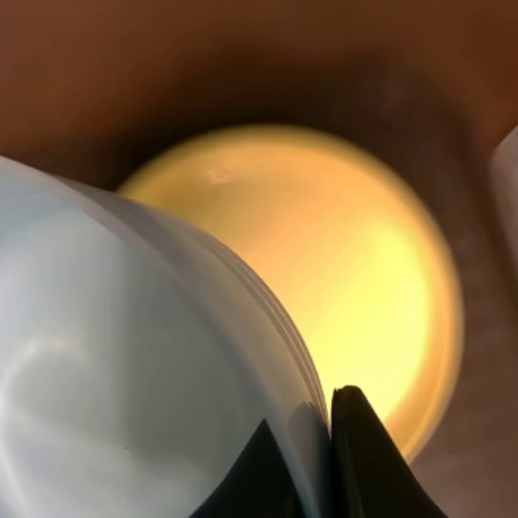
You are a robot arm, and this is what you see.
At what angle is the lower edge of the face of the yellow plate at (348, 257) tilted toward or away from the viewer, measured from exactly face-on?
4 degrees toward
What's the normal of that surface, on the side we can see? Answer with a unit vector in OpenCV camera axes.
[-0.08, -0.06, -0.99]
